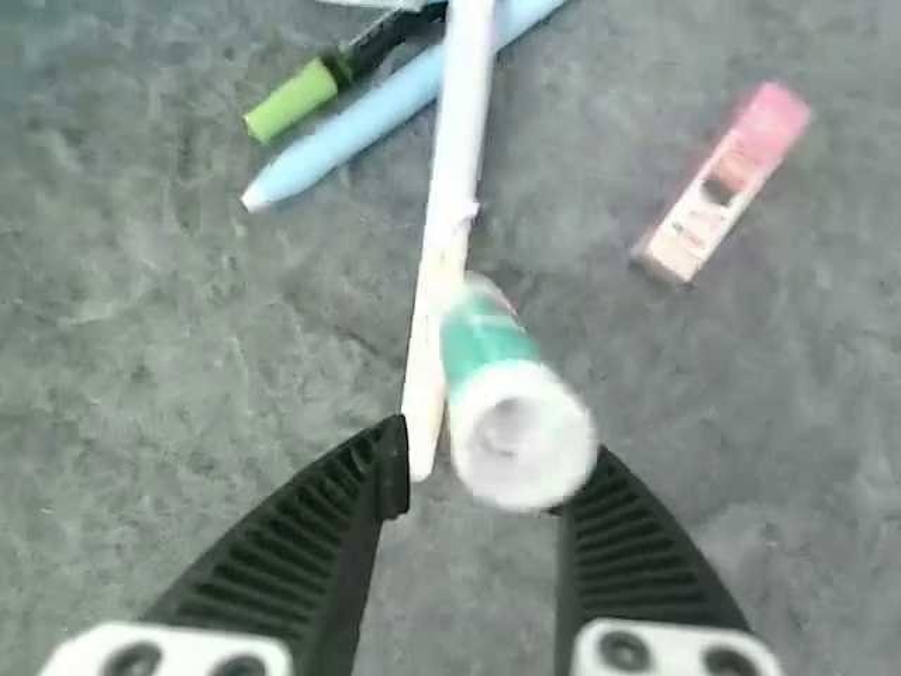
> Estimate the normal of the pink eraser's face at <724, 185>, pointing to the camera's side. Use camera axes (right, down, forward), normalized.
[0.03, 0.03, -1.00]
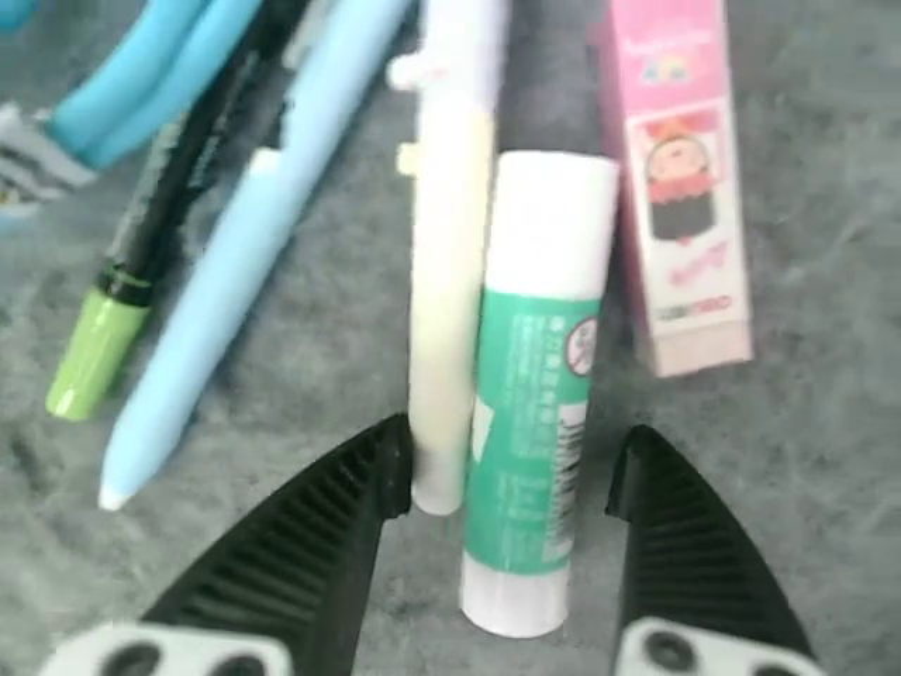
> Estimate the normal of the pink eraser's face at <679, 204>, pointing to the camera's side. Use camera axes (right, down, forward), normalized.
[-0.08, 0.19, -0.98]
